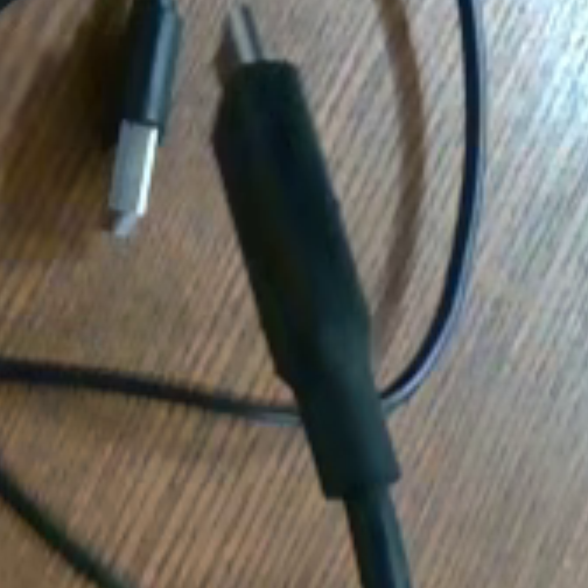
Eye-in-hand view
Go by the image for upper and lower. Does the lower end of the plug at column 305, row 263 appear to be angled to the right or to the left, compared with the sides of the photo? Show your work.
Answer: Ends: lower column 366, row 493; upper column 237, row 9
Result: Right
